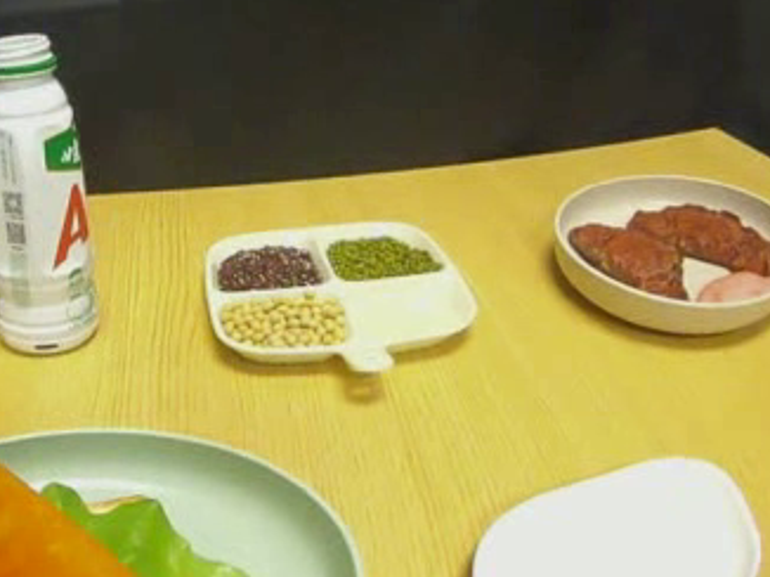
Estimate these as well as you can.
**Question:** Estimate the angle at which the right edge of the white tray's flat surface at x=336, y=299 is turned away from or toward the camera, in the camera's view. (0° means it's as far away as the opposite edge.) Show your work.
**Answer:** Normal (right, down, forward): [0.09, -0.86, -0.51]
Result: 7° away.

